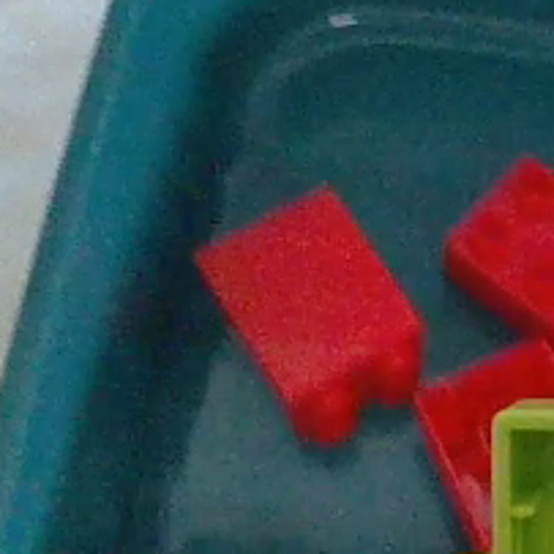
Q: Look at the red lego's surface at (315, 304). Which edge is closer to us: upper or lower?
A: Lower.
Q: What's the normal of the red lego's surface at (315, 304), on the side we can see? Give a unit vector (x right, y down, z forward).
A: (-0.08, -0.36, -0.93)
